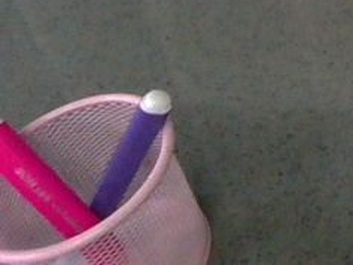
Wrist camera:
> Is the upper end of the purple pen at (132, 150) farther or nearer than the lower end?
nearer
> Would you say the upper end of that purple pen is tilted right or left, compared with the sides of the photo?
right
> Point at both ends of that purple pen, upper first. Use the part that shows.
(164, 91) and (96, 216)
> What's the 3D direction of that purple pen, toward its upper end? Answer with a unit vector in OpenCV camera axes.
(0.33, -0.70, -0.63)
